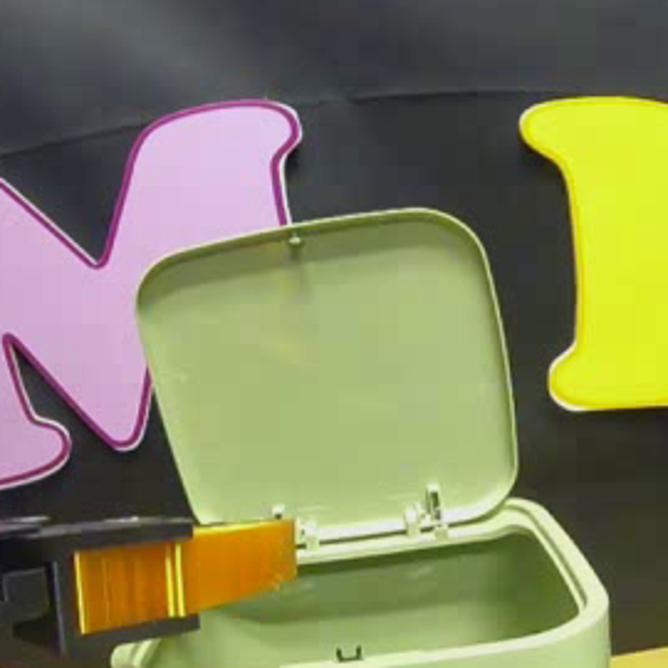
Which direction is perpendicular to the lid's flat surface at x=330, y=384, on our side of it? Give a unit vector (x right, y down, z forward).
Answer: [-0.06, 0.13, -0.99]
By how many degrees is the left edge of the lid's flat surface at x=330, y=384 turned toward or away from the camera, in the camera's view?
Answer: Away by 4°
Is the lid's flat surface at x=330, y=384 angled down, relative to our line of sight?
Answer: Yes
